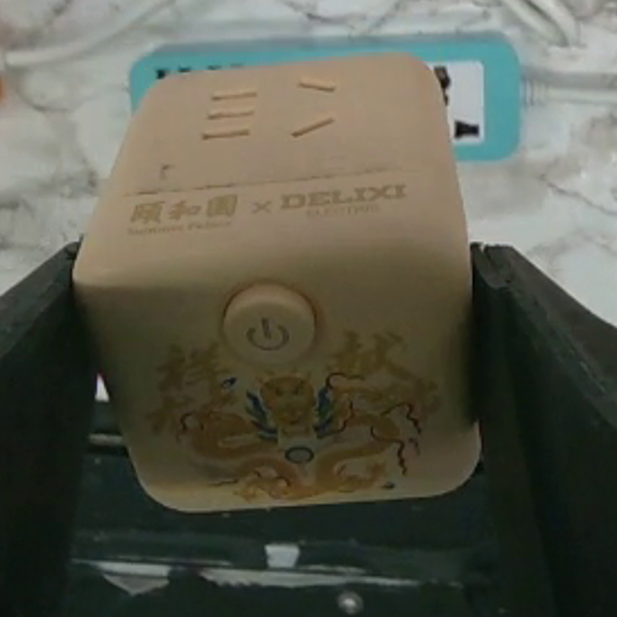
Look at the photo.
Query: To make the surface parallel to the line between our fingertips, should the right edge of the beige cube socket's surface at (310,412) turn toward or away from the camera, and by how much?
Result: 0 degrees
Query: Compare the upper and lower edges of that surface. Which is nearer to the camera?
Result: Upper
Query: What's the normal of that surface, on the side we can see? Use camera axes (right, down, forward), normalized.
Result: (-0.03, 0.62, -0.79)
